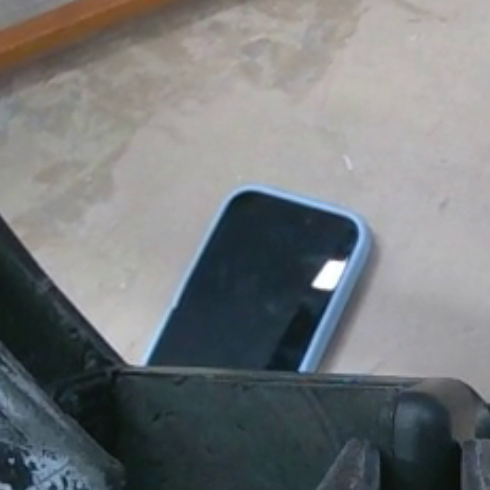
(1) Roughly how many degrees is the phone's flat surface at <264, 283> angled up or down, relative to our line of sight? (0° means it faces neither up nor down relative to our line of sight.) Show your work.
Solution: Normal (right, down, forward): x=-0.36, y=-0.44, z=-0.82
Result: Up by 26°
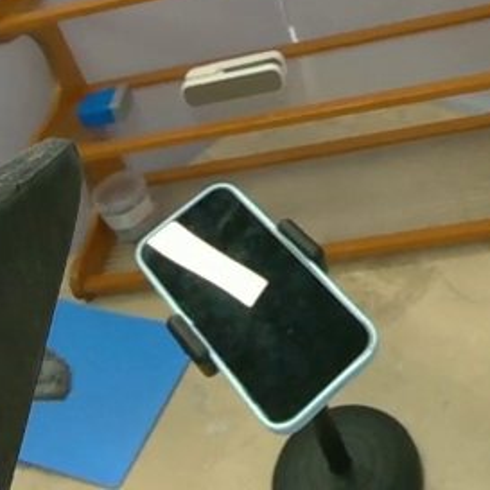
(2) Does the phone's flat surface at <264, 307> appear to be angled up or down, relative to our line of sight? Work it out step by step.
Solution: Normal (right, down, forward): x=-0.25, y=-0.48, z=-0.84
Result: Up
